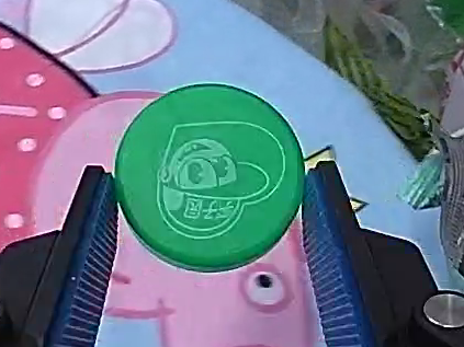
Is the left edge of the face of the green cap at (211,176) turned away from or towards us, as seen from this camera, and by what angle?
5 deg towards us

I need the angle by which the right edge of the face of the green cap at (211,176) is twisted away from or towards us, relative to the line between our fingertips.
4 deg away from us

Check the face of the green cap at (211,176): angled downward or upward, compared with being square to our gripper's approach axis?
upward

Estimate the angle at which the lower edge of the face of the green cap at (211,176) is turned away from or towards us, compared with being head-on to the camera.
13 deg towards us

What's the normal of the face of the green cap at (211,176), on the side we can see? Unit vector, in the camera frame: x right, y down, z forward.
(0.11, -0.23, -0.97)

